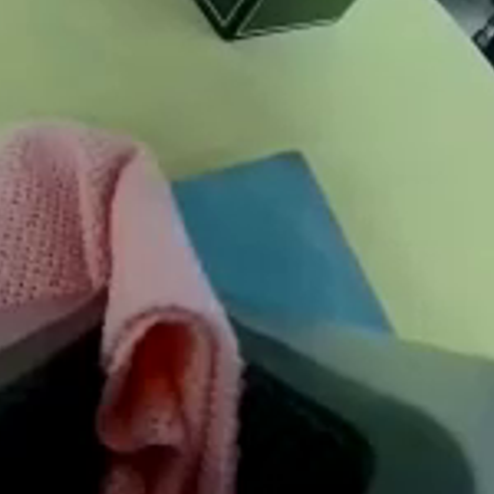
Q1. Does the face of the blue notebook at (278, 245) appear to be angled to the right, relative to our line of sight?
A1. yes

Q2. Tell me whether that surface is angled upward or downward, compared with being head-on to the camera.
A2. up

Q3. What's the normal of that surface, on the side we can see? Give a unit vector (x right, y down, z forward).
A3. [0.47, -0.32, -0.82]

